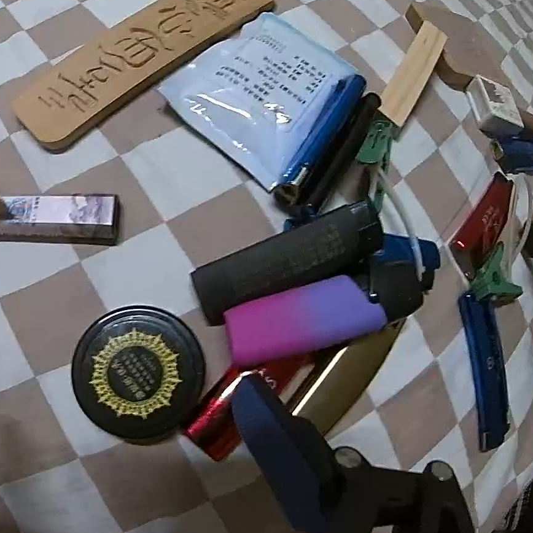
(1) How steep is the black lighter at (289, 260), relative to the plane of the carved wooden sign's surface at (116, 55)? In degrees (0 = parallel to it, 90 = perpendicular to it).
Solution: 10 degrees
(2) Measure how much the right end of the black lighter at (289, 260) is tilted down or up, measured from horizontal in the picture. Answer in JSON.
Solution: {"direction": "up", "degrees": 22}
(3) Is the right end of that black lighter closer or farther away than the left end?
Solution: Farther away
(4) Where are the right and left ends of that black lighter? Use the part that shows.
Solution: (380, 223) and (195, 296)
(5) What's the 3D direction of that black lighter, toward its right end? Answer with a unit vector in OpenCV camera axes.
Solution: (0.93, -0.34, 0.12)
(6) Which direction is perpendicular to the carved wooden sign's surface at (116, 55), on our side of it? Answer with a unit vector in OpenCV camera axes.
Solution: (0.24, -0.18, -0.95)
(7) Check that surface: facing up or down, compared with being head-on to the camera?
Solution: Up
